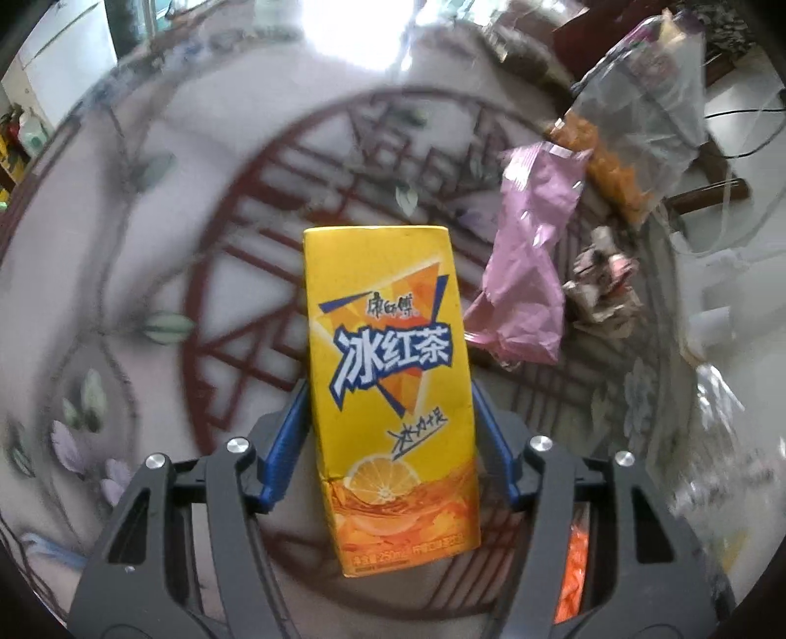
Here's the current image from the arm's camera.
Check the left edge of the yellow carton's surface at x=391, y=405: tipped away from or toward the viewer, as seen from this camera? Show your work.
Normal (right, down, forward): [0.24, -0.16, -0.96]
Result: toward
